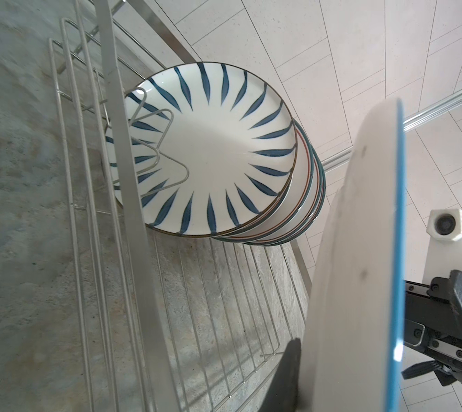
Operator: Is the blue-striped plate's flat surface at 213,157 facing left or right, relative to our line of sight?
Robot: Left
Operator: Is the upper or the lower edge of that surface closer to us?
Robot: The lower edge
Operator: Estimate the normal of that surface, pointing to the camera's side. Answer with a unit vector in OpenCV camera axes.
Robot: x=-0.19, y=-0.33, z=-0.93
